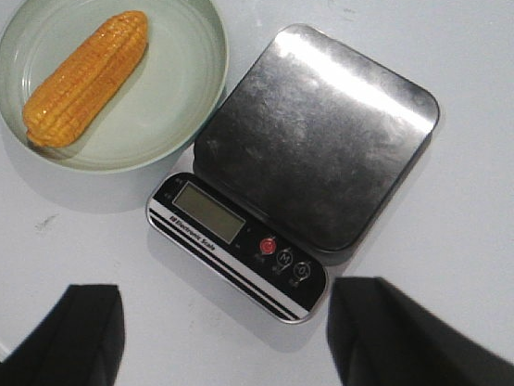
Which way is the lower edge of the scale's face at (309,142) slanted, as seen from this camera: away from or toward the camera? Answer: toward
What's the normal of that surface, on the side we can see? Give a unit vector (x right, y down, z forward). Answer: x=-0.01, y=-0.25, z=-0.97
